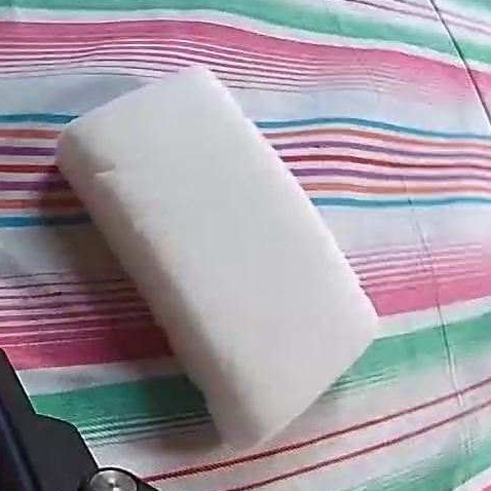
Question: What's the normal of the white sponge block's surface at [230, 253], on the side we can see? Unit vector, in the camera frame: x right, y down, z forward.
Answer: (0.50, -0.38, -0.78)

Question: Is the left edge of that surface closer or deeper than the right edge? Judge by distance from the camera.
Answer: Closer

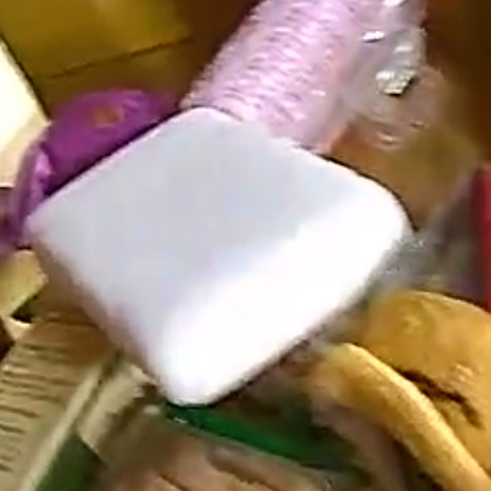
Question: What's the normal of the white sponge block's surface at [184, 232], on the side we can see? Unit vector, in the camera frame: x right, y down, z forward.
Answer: (-0.43, -0.75, -0.51)

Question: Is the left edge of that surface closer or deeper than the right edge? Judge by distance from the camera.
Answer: Deeper

